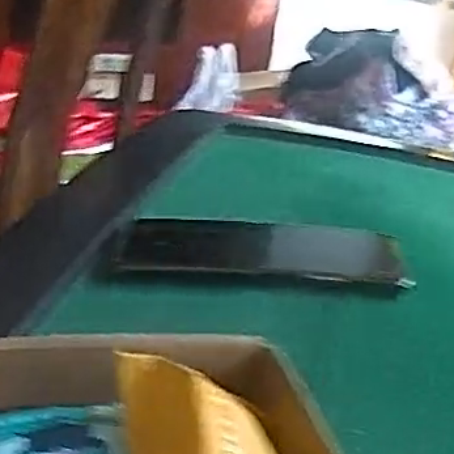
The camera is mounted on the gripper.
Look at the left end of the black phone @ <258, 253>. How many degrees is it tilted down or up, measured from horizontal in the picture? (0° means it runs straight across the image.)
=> 5 deg up.
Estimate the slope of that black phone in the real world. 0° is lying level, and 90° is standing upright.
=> 3 deg.
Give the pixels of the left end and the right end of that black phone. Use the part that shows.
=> <103, 244> and <413, 271>
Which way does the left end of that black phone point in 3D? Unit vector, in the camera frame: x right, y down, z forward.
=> [-0.99, -0.11, 0.03]
